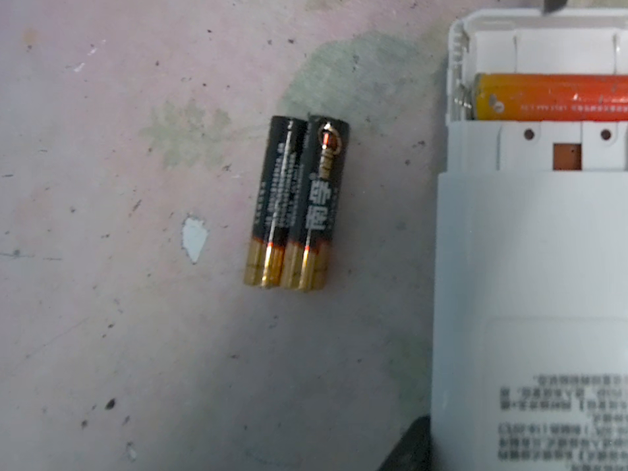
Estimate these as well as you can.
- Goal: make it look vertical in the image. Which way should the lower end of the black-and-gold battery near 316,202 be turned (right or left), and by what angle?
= Turn it 12 degrees right.
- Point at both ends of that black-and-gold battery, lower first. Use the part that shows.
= 298,290 and 333,118
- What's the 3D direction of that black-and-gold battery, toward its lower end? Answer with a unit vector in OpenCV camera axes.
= (-0.16, 0.99, 0.05)
